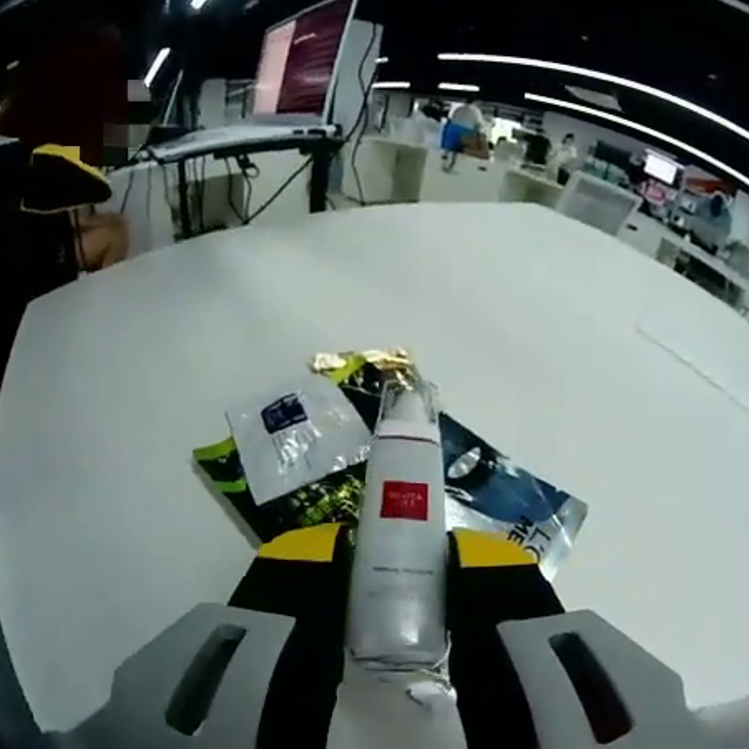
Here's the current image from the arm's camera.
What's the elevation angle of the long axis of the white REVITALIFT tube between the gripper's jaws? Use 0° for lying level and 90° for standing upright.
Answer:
6 degrees
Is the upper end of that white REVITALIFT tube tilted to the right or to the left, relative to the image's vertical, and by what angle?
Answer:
3 degrees right
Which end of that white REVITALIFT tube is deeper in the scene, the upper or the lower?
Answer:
Upper
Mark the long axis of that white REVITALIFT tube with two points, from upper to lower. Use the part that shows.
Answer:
(409, 380) and (392, 671)
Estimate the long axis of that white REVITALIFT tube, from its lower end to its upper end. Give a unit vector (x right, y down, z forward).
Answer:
(0.11, -0.55, 0.82)
